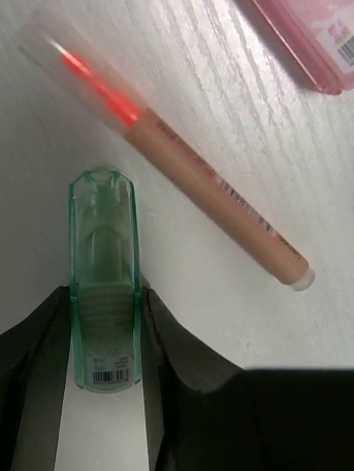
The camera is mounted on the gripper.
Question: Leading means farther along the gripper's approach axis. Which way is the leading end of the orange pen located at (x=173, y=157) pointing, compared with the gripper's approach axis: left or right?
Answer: Left

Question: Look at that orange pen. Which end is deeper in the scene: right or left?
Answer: The right end

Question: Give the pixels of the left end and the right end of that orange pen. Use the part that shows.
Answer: (x=28, y=21) and (x=309, y=286)

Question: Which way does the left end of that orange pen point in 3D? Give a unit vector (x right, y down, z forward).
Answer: x=-0.71, y=-0.62, z=-0.34

